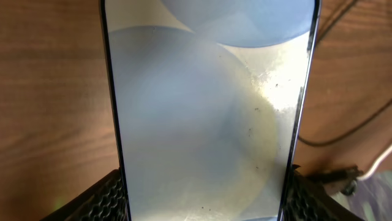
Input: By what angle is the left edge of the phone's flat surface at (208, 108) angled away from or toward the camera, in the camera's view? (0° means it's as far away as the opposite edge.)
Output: 4° toward
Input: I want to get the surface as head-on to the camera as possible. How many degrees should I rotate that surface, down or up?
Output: turn it 16° up
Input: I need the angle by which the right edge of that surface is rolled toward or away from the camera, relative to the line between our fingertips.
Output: 0°
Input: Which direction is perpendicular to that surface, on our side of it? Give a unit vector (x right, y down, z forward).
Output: (0.00, 0.29, -0.96)
